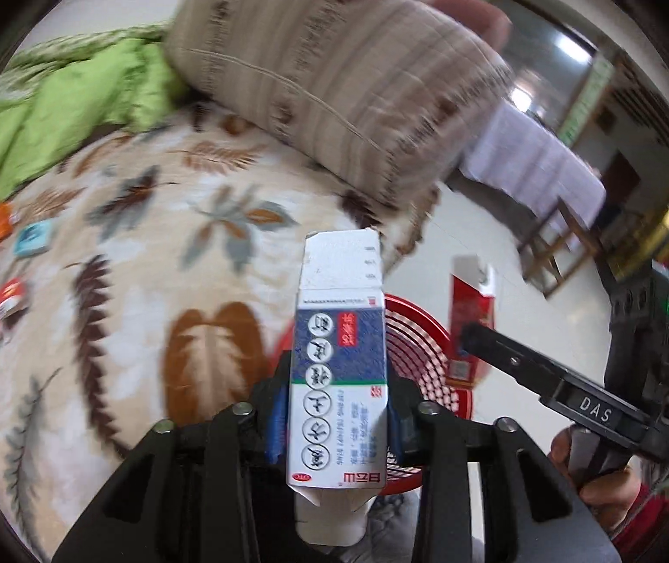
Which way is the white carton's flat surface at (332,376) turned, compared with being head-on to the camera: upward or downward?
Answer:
Upward
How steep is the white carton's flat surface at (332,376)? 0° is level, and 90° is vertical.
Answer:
20 degrees
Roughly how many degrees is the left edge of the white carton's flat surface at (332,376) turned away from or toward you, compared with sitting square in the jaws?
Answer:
5 degrees away from me
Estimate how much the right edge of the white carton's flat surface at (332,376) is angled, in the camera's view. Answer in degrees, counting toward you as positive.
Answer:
5
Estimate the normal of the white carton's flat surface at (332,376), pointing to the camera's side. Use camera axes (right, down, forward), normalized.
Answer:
(-0.08, -0.56, -0.82)
